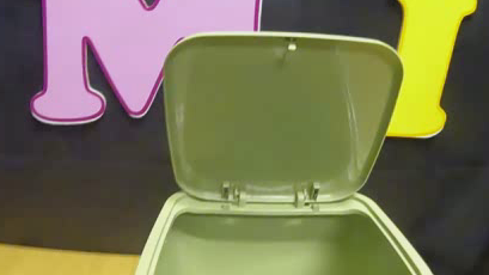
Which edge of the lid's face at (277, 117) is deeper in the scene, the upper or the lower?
Lower
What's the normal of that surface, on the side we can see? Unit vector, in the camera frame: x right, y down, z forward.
x=0.02, y=0.55, z=-0.84
